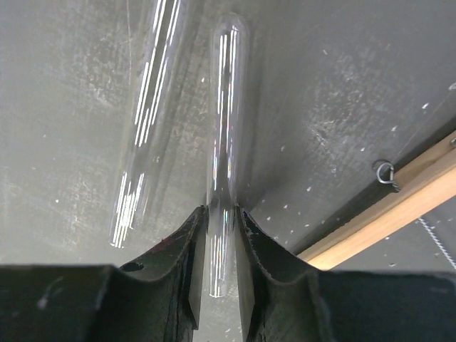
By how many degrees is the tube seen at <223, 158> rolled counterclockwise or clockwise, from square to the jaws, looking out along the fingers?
2° clockwise
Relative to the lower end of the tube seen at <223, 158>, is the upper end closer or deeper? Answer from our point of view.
Closer
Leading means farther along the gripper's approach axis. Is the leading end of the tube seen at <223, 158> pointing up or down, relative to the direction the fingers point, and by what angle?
68° up
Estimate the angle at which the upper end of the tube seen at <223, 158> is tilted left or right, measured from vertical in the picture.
2° right
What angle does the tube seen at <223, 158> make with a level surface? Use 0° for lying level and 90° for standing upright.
1°
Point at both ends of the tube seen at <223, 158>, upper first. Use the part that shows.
<228, 13> and <218, 296>
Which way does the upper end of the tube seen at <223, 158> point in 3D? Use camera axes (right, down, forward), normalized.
[0.04, -0.88, -0.47]
